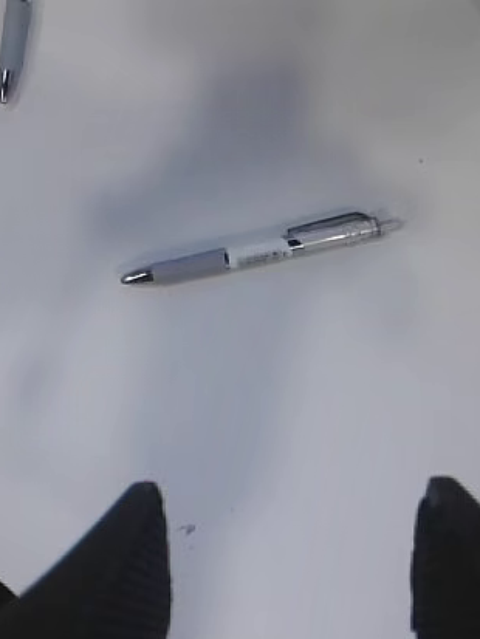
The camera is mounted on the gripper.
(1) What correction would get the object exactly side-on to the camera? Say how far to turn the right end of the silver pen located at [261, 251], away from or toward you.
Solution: Turn it toward me by 7 degrees.
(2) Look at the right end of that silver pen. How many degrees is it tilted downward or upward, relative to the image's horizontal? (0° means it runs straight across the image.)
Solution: Upward by 13 degrees.
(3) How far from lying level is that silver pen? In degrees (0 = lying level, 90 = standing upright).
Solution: 1 degree.
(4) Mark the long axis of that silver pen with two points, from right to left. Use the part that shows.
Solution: [400, 218] and [122, 284]
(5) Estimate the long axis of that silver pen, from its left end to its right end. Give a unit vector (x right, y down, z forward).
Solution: [0.97, -0.24, 0.06]
